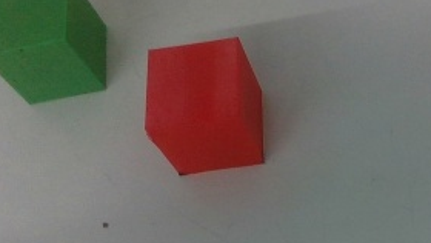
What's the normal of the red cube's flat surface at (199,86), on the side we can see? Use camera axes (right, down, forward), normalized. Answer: [-0.32, -0.52, -0.80]
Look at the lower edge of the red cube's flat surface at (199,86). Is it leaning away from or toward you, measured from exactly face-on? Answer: Toward.
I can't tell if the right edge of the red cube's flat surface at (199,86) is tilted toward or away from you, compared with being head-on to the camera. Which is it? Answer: Toward.
